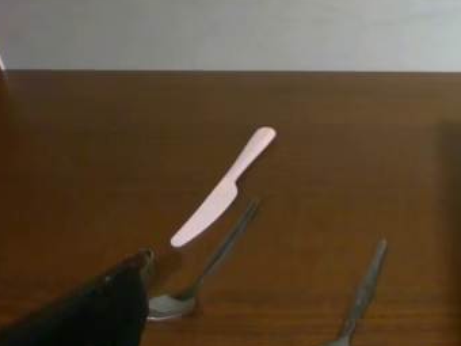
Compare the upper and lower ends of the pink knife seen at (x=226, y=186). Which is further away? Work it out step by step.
Ends: lower (x=180, y=250); upper (x=269, y=126)
Axis, upper to lower (right, down, forward): [-0.43, 0.60, -0.68]
Result: The upper end.
